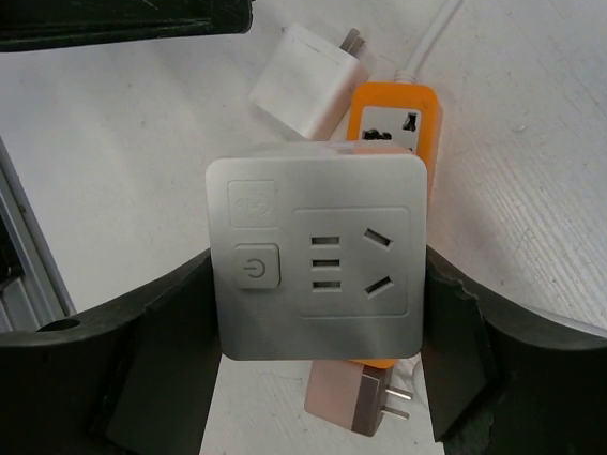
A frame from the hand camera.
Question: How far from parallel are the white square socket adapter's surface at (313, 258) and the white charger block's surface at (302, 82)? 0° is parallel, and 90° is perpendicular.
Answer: 21 deg

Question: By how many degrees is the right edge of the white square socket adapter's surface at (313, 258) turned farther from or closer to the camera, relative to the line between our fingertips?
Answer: 0 deg

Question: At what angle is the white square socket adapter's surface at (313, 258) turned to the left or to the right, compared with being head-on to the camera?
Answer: 4 deg to the left

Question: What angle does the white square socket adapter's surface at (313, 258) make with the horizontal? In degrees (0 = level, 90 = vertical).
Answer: 21 deg

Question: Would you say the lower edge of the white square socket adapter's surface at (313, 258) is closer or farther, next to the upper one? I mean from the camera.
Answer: farther

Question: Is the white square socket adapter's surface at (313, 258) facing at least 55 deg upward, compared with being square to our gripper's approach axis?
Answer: no

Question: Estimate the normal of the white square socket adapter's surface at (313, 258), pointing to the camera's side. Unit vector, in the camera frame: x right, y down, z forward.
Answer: (-0.09, 0.22, -0.97)

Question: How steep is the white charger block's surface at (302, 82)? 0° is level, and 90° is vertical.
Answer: 1 deg

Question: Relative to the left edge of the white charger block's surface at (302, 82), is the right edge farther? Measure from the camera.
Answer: no

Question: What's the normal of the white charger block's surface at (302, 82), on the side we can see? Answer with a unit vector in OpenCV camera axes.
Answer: (-0.38, 0.02, -0.93)

